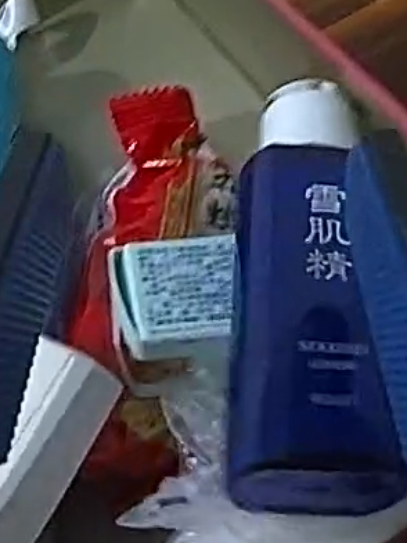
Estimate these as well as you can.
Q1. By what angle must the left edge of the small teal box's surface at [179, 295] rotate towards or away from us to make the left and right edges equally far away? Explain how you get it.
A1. Normal (right, down, forward): [0.12, -0.52, -0.84]
Result: Turn it away from us by 7°

